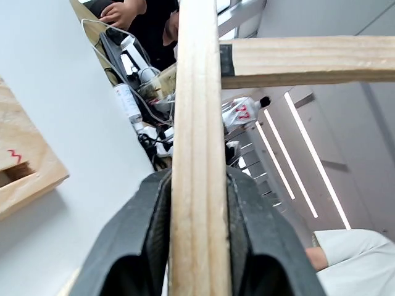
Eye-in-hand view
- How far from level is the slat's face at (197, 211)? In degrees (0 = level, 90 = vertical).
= 74°
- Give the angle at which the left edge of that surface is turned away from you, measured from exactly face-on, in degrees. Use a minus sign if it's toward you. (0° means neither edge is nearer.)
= 1
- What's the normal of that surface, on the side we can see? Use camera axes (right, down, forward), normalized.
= (-0.02, -0.36, -0.93)
